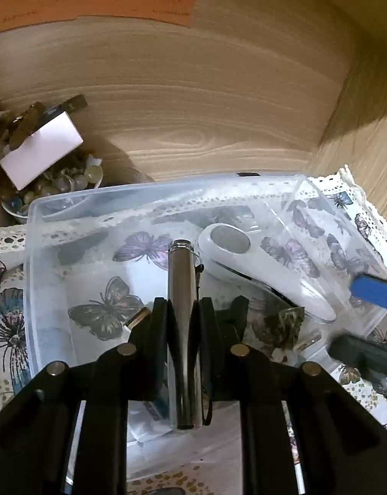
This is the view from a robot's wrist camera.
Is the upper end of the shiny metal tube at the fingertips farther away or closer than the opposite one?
farther away
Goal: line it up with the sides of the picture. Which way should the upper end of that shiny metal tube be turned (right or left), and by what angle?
turn it 2° right
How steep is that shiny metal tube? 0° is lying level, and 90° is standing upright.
4°
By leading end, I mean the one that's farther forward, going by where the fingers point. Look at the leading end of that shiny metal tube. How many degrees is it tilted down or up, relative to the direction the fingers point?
38° up
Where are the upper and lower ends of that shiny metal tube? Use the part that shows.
(180, 239) and (186, 429)
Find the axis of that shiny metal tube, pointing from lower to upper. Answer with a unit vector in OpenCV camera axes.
x=-0.05, y=-0.81, z=0.59
